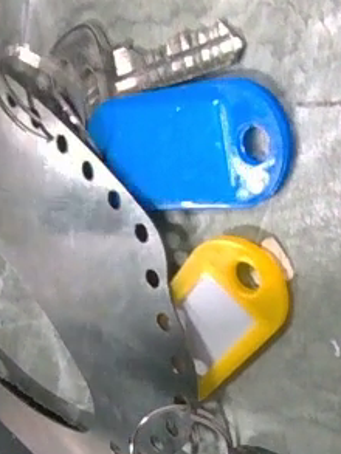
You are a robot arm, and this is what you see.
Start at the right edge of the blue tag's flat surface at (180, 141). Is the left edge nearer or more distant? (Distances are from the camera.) more distant
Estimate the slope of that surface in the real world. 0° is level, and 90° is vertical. 1°
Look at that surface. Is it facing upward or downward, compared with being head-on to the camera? downward
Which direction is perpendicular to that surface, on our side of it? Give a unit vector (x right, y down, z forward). (-0.70, 0.26, -0.66)
